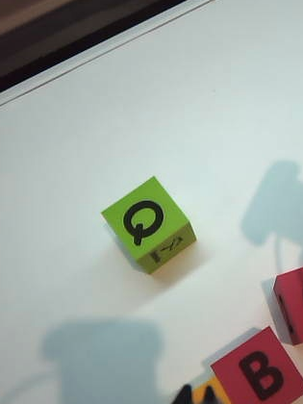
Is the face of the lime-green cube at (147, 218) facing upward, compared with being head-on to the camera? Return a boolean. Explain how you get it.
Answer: Normal (right, down, forward): [-0.21, -0.35, -0.91]
Result: true
